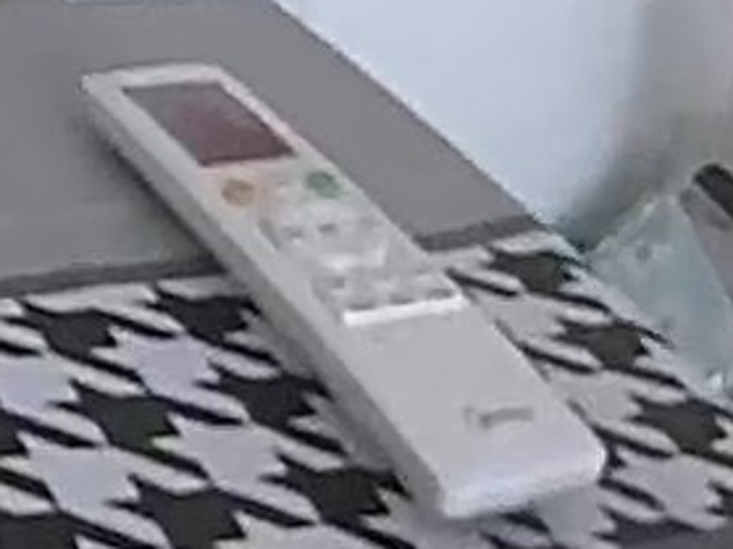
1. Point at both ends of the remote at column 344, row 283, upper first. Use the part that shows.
column 109, row 55 and column 558, row 526
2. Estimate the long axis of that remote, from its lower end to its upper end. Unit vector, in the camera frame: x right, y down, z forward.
(-0.55, -0.50, 0.66)
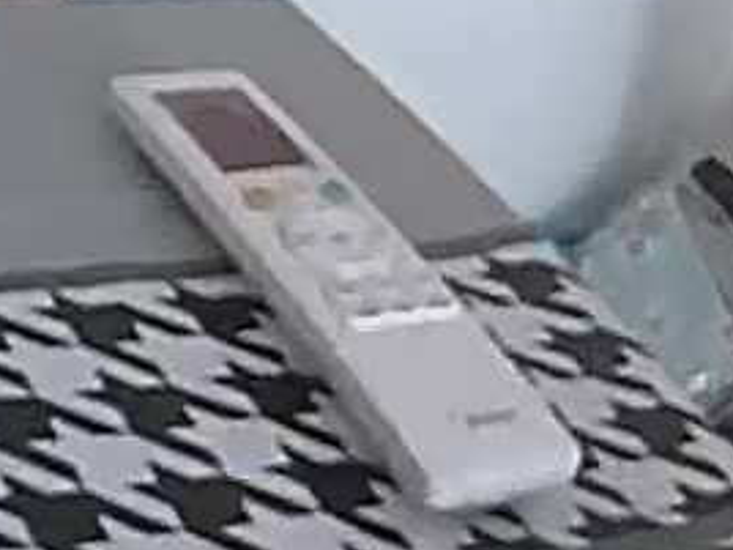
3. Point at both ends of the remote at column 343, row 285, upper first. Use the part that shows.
column 136, row 56 and column 532, row 525
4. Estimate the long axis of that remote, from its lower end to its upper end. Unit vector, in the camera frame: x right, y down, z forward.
(-0.53, -0.53, 0.66)
